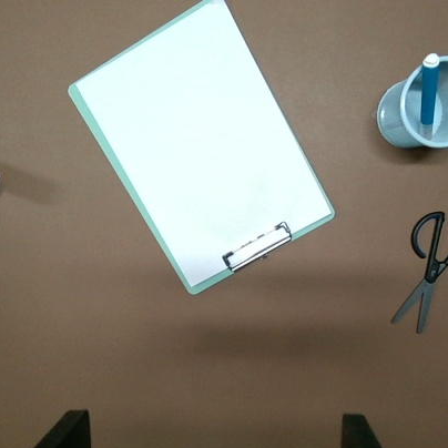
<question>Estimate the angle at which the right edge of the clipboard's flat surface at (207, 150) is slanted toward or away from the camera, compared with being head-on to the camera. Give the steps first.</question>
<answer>Normal (right, down, forward): x=-0.09, y=0.08, z=-0.99
Result: Toward by 7°</answer>
